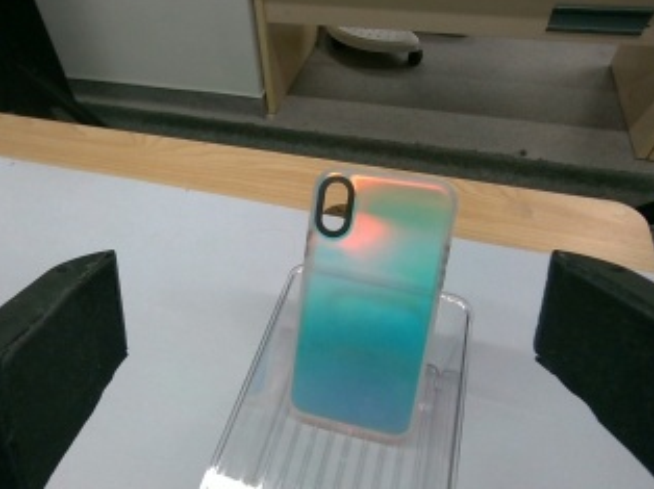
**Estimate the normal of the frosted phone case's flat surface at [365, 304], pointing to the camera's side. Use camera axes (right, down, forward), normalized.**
x=-0.17, y=0.18, z=-0.97

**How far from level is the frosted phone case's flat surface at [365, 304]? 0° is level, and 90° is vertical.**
53°.

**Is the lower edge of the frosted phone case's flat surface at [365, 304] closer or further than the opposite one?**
Further.

